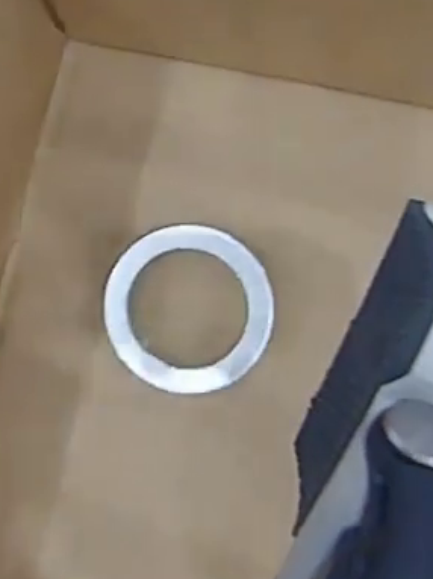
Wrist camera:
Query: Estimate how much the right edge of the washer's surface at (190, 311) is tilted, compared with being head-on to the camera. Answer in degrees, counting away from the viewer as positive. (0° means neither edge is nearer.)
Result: -9
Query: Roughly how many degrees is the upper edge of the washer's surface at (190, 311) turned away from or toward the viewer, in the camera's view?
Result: toward the viewer by 2°
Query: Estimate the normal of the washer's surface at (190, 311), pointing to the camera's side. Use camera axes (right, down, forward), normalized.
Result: [-0.12, 0.00, -0.99]
